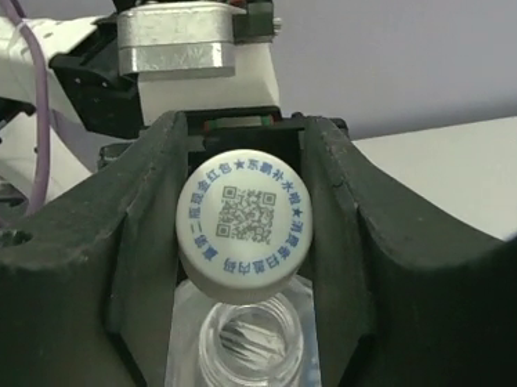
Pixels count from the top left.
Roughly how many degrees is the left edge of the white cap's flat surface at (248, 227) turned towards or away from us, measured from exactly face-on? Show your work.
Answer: Normal (right, down, forward): [0.01, -0.29, -0.96]
Result: Away from us by 1 deg.
